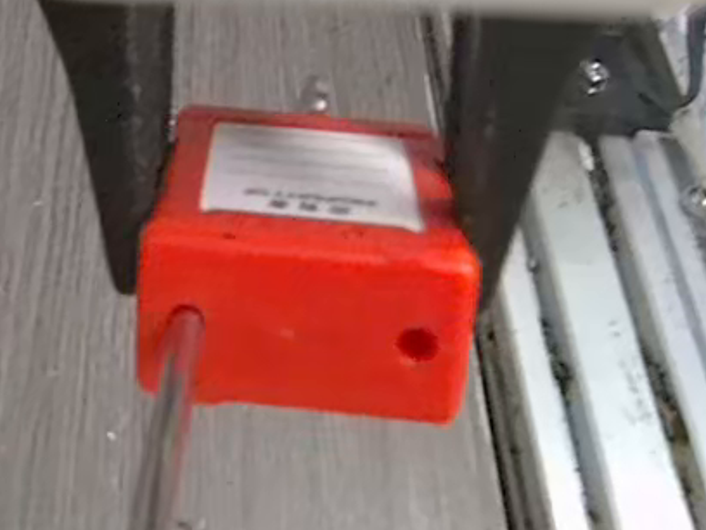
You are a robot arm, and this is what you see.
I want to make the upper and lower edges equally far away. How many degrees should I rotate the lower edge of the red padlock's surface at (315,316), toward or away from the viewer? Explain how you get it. Normal (right, down, forward): x=0.02, y=0.48, z=-0.88
Result: Turn it toward the viewer by 31°.
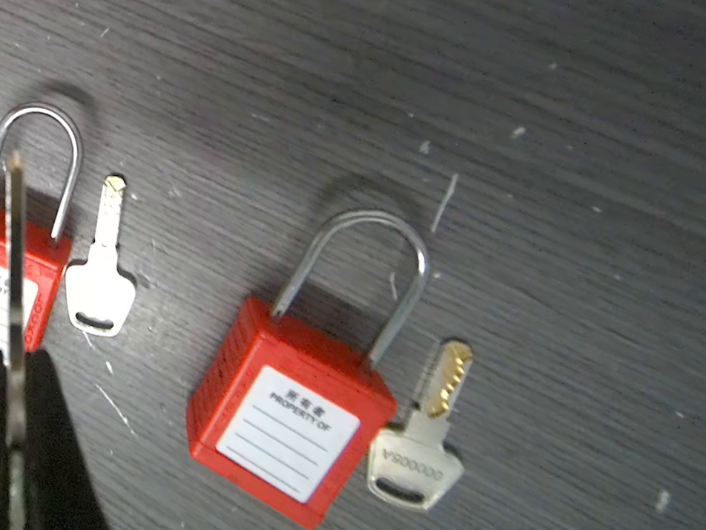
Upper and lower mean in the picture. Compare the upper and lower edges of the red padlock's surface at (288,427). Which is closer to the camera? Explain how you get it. Normal (right, down, forward): x=0.27, y=0.40, z=-0.87
Result: The upper edge.
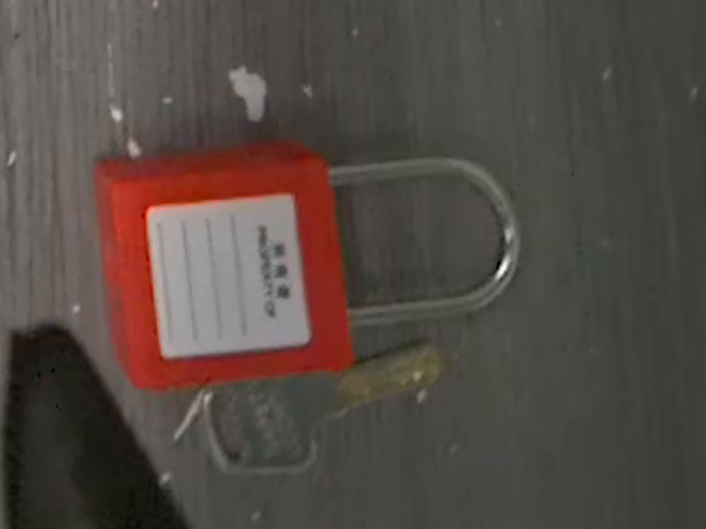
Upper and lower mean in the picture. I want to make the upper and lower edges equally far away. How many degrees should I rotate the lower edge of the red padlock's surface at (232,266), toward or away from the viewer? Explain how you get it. Normal (right, down, forward): x=0.36, y=0.26, z=-0.90
Result: Turn it toward the viewer by 16°.
